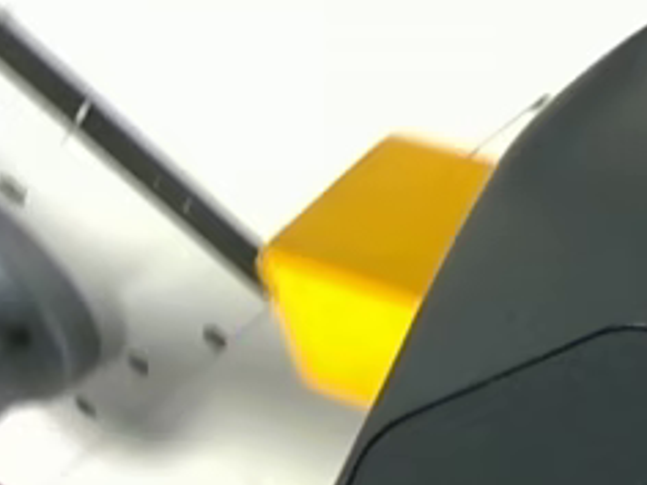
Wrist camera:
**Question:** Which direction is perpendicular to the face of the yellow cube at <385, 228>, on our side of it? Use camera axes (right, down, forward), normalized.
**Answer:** (-0.25, -0.72, -0.65)

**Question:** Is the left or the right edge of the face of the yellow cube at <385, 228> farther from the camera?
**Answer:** Left

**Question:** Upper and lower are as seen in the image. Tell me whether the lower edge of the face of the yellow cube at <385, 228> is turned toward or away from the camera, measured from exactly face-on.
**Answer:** Toward

